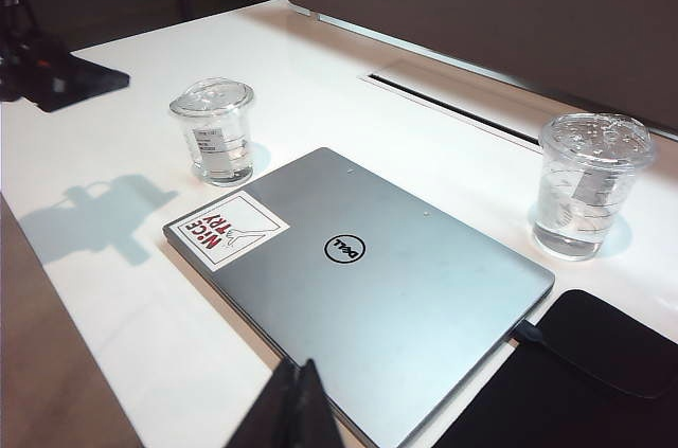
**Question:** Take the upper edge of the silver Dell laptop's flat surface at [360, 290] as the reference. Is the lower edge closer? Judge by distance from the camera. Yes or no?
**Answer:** Yes.

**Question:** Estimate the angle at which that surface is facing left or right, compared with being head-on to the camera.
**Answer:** Left by 1°.

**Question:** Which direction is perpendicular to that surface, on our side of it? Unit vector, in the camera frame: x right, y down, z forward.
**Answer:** (-0.04, -0.75, -0.66)

